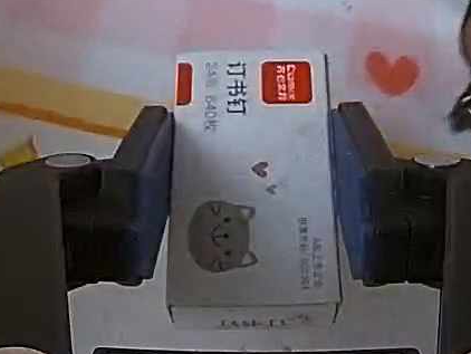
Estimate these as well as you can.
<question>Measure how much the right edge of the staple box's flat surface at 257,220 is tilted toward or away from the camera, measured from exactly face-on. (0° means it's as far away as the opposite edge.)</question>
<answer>2 degrees toward the camera</answer>
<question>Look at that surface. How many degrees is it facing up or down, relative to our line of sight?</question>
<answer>16 degrees up</answer>
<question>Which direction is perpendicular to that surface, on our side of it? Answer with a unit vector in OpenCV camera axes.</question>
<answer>(-0.06, -0.33, -0.94)</answer>
